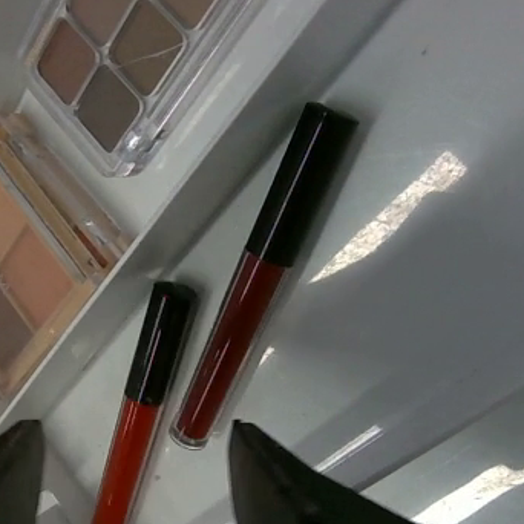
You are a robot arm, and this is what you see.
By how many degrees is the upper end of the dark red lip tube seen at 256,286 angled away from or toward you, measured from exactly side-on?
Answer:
21 degrees toward
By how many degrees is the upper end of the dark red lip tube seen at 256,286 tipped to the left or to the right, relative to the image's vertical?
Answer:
24 degrees right
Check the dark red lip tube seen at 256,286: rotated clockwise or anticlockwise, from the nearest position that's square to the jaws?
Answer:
clockwise
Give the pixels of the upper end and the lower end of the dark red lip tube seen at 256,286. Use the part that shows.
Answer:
334,109 and 184,446
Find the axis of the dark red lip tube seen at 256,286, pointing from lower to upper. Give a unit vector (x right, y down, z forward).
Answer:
x=0.37, y=-0.88, z=-0.30
